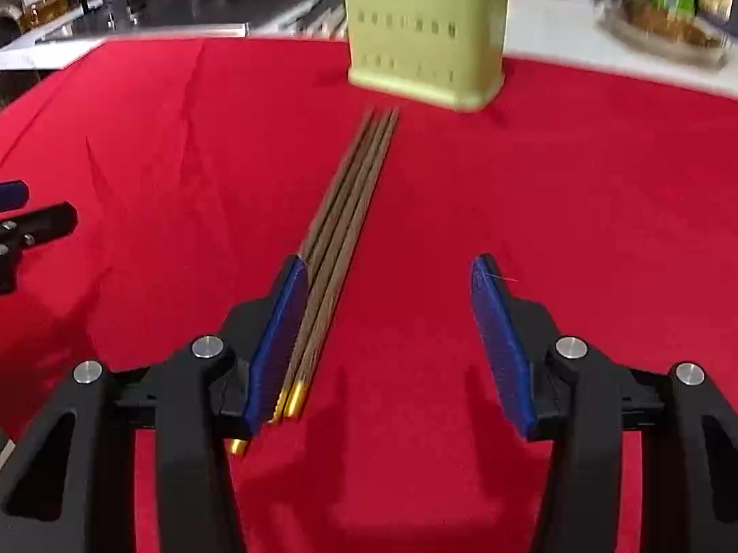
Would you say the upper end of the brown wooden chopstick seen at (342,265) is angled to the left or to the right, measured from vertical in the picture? to the right
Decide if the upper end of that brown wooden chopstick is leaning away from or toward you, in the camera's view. away from me
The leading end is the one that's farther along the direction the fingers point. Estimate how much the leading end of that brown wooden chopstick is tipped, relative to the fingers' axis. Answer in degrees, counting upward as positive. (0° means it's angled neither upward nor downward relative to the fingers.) 22
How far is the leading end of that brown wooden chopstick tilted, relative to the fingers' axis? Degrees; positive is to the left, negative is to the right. -11
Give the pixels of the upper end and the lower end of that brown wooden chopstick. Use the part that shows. (394,110) and (290,418)
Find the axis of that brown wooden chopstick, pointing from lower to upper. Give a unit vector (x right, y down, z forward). (0.21, -0.78, 0.59)
